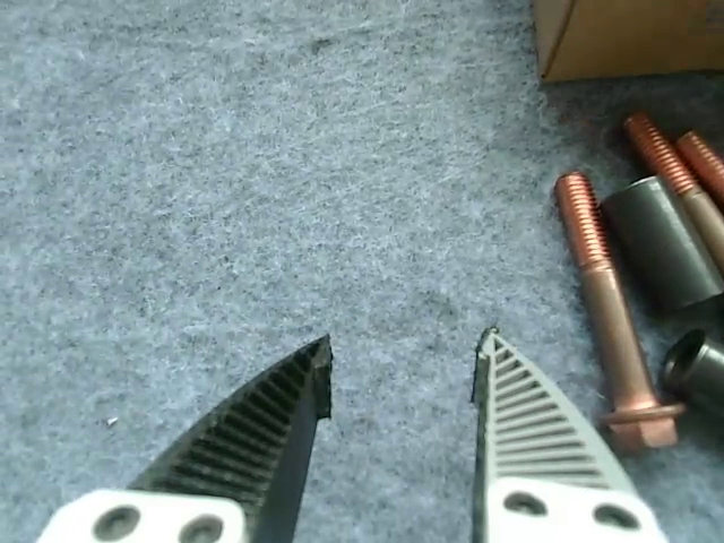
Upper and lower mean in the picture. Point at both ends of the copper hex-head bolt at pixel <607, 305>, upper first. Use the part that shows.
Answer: <568, 174> and <649, 448>
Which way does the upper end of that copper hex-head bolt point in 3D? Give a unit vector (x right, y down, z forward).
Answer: (-0.13, -0.94, 0.32)
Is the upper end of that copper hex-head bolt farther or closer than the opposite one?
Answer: farther
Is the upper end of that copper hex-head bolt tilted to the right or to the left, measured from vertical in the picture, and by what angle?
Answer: 16 degrees left
